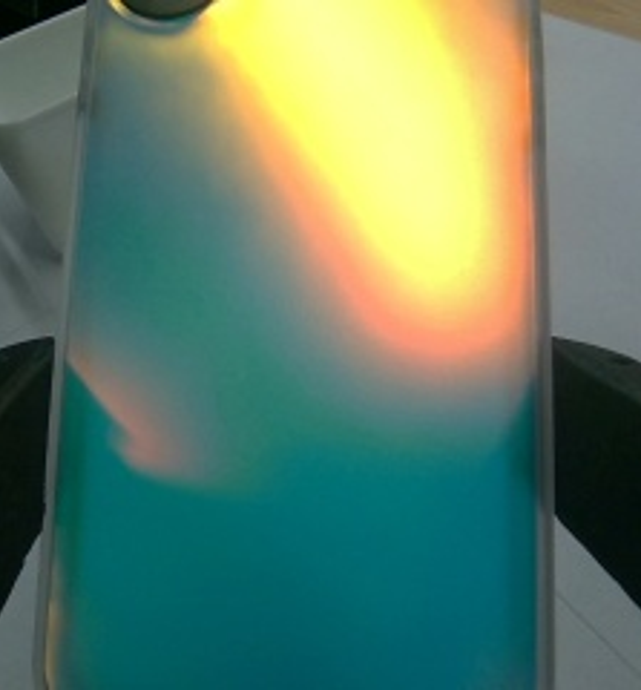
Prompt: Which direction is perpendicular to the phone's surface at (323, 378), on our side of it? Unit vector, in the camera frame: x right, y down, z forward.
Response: [0.14, -0.08, -0.99]

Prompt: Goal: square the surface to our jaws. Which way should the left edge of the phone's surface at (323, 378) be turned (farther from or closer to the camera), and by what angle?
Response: 0 degrees

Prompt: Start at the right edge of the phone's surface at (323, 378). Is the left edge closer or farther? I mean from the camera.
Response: closer

